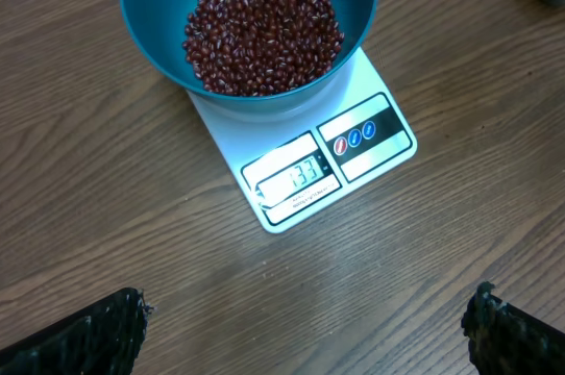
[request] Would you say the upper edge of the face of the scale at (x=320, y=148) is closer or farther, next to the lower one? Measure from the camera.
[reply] Farther
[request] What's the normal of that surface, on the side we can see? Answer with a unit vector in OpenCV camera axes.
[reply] [-0.01, -0.08, -1.00]
